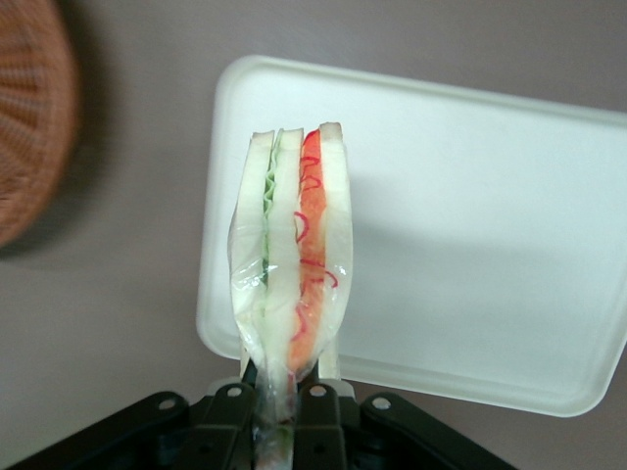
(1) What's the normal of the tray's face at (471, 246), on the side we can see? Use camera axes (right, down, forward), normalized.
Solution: (-0.07, 0.23, -0.97)
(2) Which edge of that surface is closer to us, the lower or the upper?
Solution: upper
